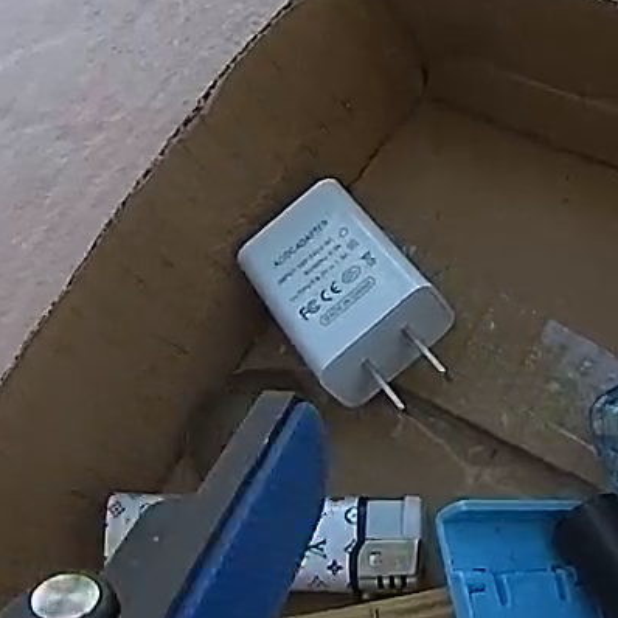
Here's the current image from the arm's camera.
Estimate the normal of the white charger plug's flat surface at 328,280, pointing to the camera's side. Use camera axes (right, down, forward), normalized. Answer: x=-0.43, y=-0.43, z=-0.79
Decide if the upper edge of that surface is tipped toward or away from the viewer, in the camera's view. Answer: Away
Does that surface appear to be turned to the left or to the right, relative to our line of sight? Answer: Left
